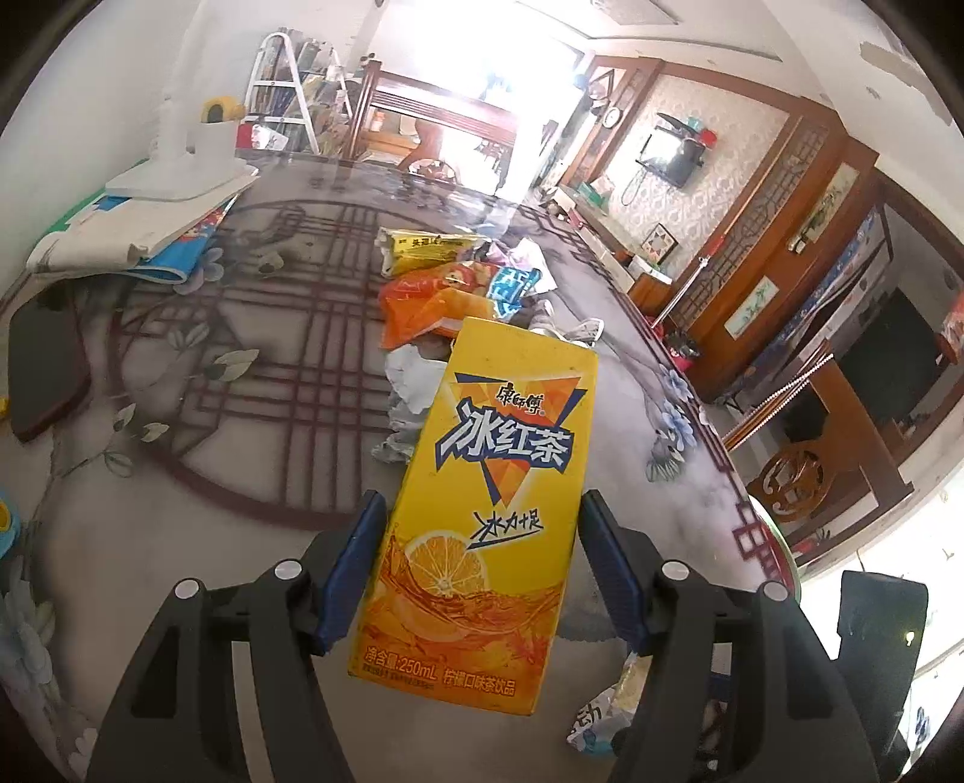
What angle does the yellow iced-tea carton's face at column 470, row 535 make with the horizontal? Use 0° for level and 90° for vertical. 22°.
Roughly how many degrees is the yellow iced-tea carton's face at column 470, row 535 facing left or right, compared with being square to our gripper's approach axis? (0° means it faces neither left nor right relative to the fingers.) 6° right.
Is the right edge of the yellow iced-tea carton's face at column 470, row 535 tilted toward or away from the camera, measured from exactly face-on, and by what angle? 4° away from the camera.
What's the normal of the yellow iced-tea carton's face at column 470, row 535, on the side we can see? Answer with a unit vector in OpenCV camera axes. (0.10, -0.50, -0.86)
